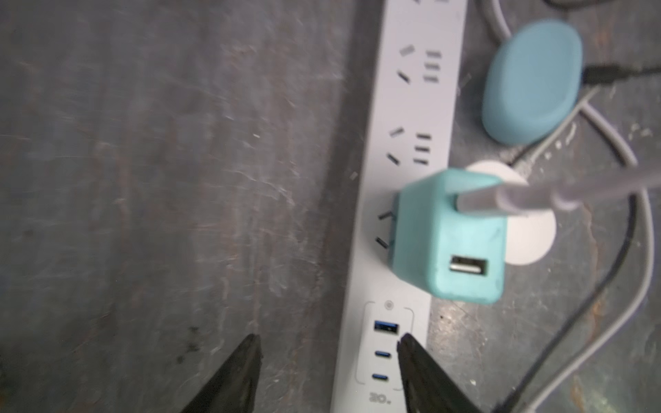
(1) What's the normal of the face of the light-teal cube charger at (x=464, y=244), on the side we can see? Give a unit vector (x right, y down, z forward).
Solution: x=-0.04, y=-0.04, z=-1.00
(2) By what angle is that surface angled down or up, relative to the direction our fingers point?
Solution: Up by 28°
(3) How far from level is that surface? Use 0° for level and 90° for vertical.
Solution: 1°
